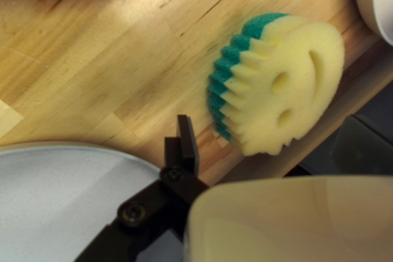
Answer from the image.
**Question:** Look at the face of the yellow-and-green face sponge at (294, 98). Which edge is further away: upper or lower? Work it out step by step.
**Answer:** Normal (right, down, forward): (0.52, 0.47, -0.71)
Result: The lower edge

